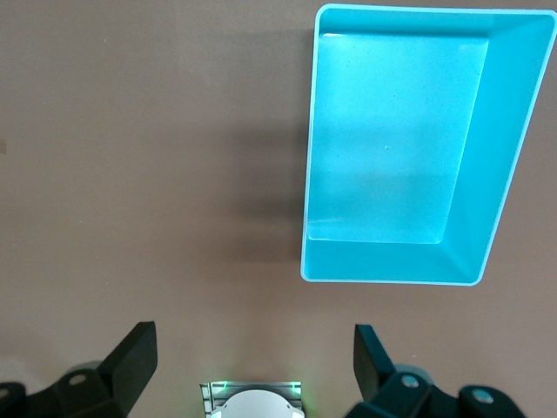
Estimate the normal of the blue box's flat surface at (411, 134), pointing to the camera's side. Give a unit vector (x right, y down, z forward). (-0.02, 0.37, -0.93)
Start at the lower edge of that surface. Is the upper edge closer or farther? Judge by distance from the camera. Closer.
